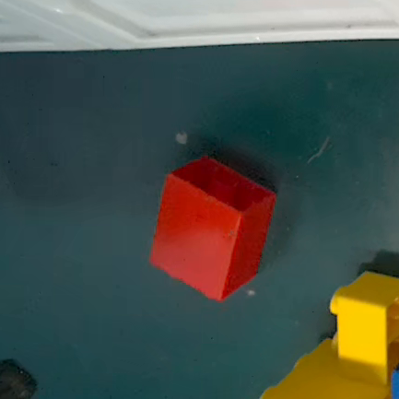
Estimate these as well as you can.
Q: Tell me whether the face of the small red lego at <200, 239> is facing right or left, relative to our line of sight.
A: left
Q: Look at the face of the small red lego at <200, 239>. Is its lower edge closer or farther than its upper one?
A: farther
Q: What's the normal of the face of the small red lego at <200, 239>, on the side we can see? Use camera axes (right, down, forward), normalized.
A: (-0.70, 0.35, -0.63)
